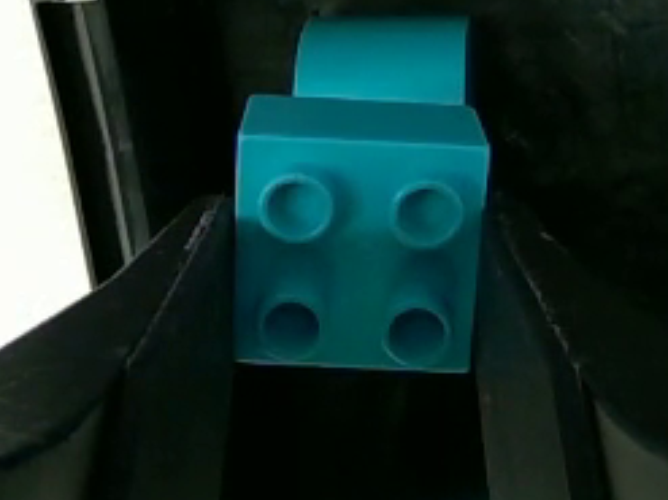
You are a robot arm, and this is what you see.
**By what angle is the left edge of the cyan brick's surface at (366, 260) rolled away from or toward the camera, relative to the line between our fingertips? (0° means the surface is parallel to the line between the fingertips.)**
0°

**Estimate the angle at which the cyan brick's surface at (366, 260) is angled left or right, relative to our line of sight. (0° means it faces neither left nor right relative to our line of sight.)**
left by 1°

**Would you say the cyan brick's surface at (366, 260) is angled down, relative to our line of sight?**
yes

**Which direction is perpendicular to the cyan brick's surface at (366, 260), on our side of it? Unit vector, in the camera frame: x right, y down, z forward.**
[-0.04, 0.37, -0.93]

